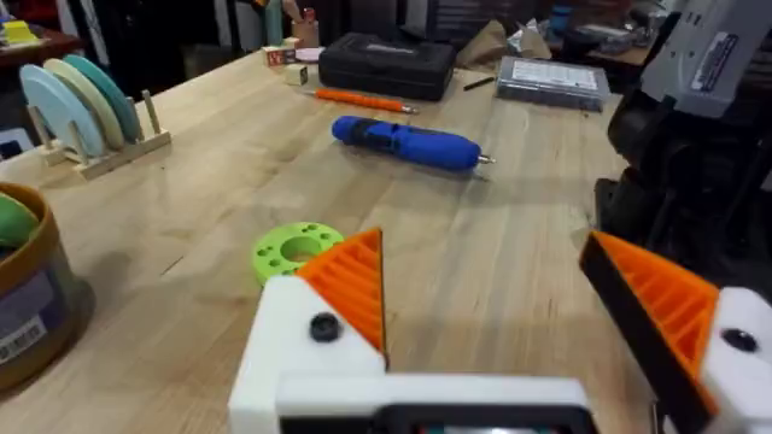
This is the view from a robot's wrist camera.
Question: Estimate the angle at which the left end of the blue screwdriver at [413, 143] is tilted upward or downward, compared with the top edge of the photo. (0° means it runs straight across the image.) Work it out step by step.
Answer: Ends: left [332, 124]; right [494, 163]
Result: 13 deg up.

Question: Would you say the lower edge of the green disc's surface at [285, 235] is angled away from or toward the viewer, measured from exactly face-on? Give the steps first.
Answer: Normal (right, down, forward): (0.03, -0.82, -0.58)
Result: Toward.

